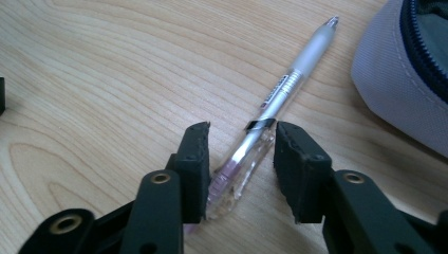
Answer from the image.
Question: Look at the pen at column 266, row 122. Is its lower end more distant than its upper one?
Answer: no

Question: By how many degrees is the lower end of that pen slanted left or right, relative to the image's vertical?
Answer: left by 32 degrees

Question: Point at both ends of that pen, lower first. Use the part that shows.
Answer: column 205, row 217 and column 334, row 15

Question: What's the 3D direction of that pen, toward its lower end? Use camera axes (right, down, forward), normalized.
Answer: (-0.55, 0.79, -0.27)

